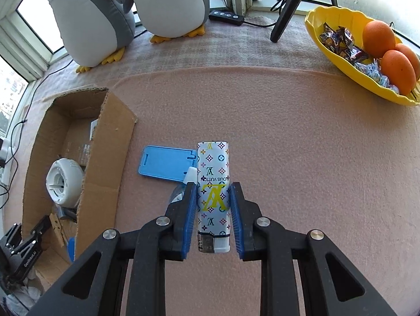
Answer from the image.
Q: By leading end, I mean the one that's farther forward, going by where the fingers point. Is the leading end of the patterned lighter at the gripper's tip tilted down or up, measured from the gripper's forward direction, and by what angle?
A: 60 degrees up.
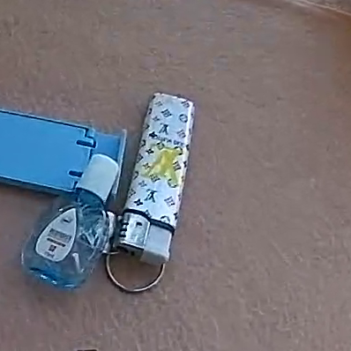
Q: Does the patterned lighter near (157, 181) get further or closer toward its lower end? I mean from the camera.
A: Closer.
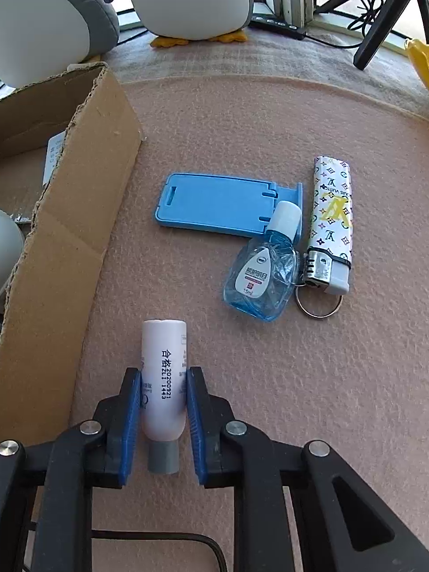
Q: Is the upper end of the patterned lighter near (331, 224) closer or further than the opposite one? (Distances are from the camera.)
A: Further.
